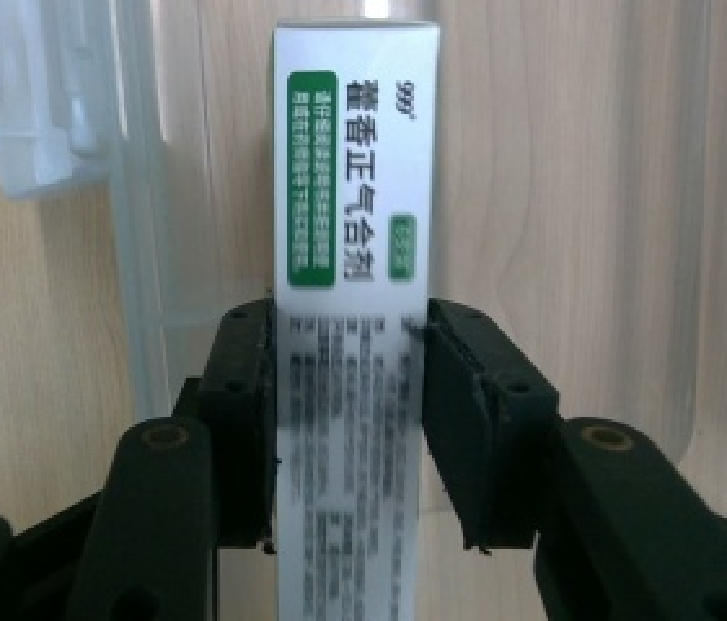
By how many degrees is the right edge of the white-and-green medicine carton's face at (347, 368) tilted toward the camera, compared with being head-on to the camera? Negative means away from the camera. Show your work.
Normal (right, down, forward): x=0.08, y=0.26, z=-0.96
Result: -3

